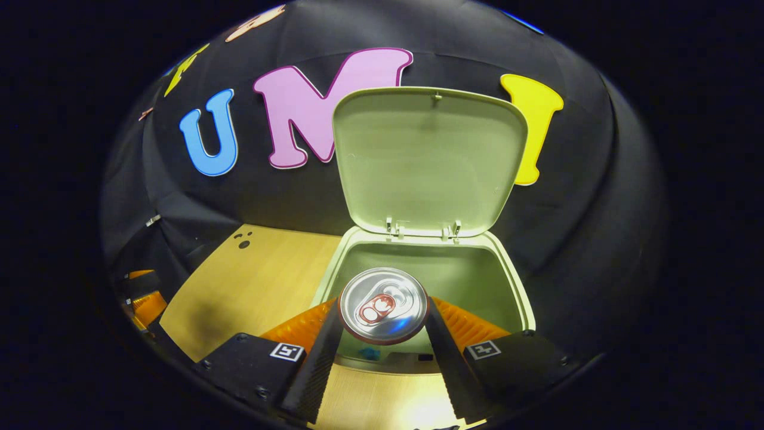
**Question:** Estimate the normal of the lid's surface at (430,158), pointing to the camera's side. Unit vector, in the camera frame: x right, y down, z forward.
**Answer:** x=-0.15, y=0.65, z=-0.74

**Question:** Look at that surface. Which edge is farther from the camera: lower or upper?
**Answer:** lower

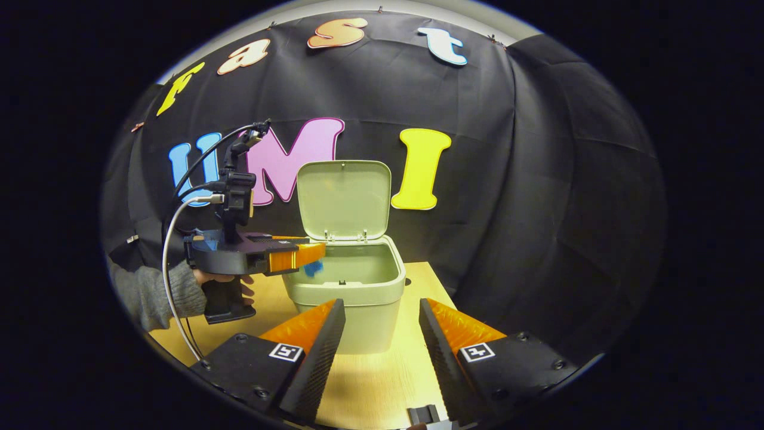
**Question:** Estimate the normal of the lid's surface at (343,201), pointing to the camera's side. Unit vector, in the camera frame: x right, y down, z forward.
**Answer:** x=0.11, y=0.43, z=-0.90

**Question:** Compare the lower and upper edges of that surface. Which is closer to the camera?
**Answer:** upper

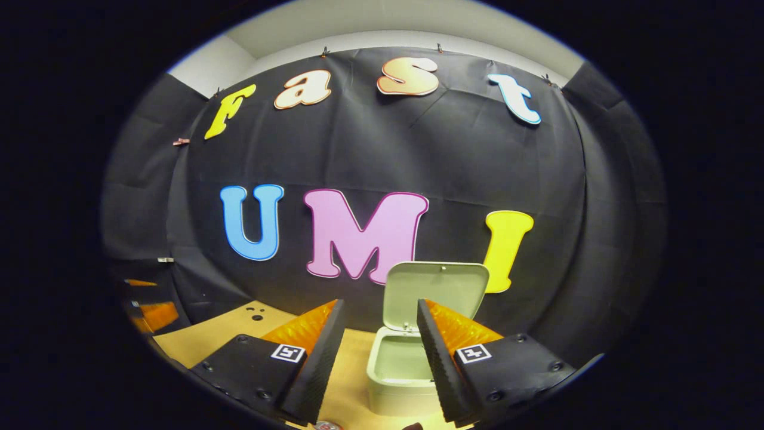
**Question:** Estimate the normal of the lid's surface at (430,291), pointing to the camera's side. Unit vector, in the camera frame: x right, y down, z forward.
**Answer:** x=-0.15, y=0.14, z=-0.98

